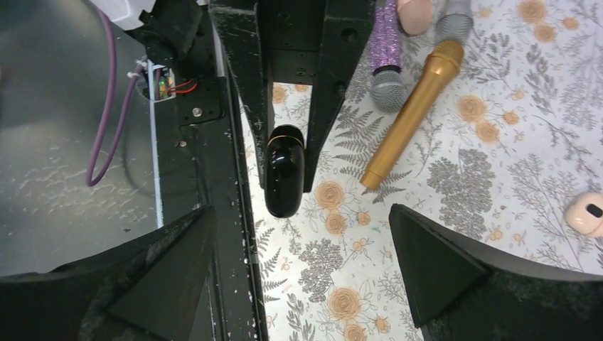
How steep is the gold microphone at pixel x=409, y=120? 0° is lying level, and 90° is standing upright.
4°.
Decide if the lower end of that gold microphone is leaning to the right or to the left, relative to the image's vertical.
To the left.
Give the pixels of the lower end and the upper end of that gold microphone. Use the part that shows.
x=366, y=187 and x=458, y=42
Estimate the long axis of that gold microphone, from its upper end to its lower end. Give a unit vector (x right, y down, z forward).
(-0.54, 0.84, -0.03)
